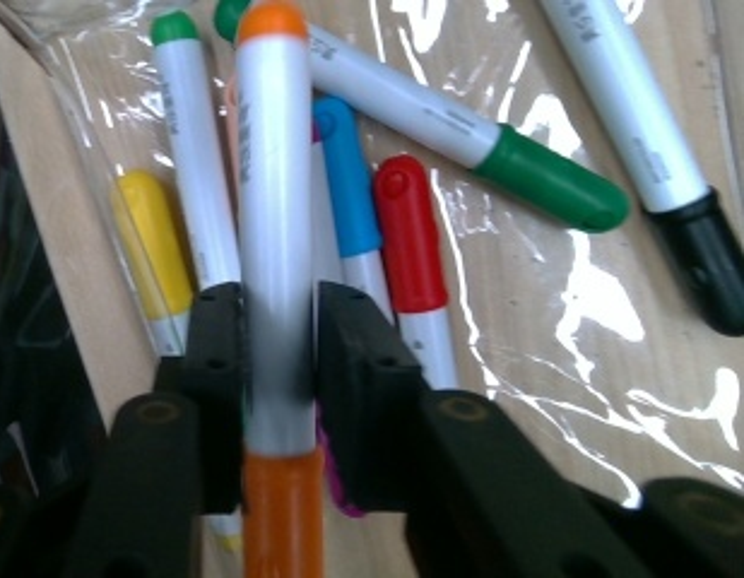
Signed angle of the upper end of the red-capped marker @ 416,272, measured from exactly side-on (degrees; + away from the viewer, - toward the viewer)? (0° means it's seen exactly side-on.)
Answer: -6
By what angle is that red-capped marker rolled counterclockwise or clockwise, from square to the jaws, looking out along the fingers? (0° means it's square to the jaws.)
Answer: 12° counterclockwise
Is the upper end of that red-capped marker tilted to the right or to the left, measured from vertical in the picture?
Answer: To the left
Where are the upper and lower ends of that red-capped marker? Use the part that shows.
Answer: 395,156 and 437,388
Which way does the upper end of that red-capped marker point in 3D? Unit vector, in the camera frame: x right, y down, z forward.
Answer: x=-0.18, y=-0.98, z=-0.11
